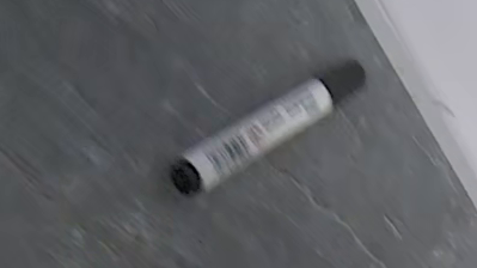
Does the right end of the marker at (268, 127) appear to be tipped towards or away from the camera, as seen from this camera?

away

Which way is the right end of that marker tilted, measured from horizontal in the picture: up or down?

up

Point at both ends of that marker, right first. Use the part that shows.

(363, 69) and (172, 184)

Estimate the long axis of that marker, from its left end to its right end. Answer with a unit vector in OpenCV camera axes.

[0.64, -0.37, 0.67]

